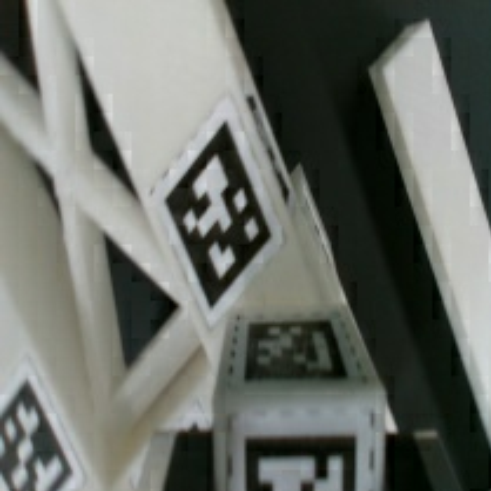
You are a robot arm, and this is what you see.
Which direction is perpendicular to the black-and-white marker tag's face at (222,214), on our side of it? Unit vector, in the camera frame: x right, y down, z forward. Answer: x=-0.13, y=0.24, z=-0.96
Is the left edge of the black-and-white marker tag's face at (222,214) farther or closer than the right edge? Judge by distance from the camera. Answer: farther
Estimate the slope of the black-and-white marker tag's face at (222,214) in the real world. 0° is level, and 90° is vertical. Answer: 1°
